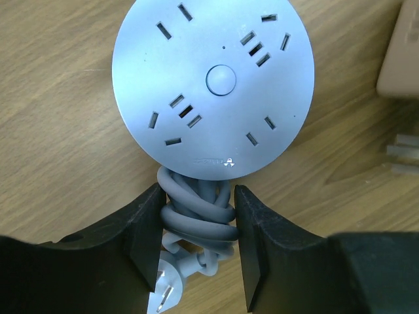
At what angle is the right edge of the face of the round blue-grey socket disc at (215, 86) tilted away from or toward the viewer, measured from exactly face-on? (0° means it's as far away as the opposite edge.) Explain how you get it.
Normal (right, down, forward): [0.13, 0.25, -0.96]
Result: Away by 9°.
